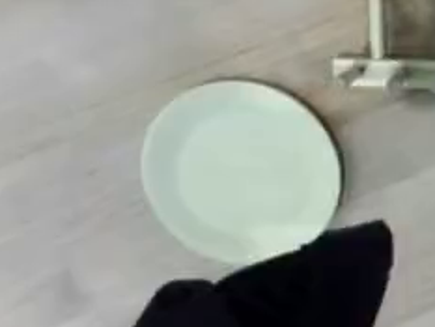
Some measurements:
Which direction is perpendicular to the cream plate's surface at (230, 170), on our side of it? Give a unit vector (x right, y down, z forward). [-0.34, 0.26, -0.90]
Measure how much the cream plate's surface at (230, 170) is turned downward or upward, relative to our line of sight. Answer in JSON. {"direction": "down", "degrees": 17}
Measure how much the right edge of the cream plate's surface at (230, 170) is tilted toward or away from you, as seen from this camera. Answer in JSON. {"direction": "toward", "degrees": 20}
